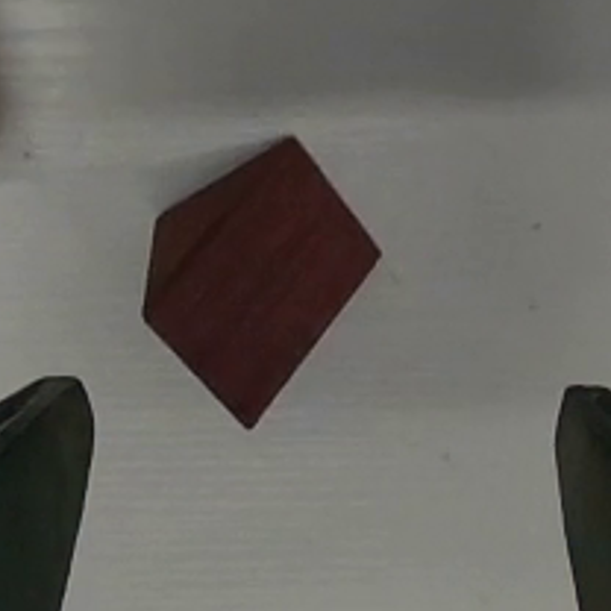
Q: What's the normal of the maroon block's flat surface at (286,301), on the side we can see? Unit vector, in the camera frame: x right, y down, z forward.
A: [0.61, 0.00, -0.79]
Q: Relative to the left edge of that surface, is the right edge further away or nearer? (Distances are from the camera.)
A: further away
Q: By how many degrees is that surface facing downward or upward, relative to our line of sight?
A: 0°
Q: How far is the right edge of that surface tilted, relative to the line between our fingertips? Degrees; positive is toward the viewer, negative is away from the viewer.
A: -41
